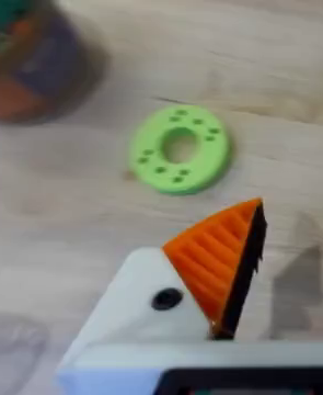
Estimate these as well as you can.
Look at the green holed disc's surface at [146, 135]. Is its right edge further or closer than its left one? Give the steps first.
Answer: Normal (right, down, forward): x=-0.32, y=-0.27, z=-0.91
Result: Closer.
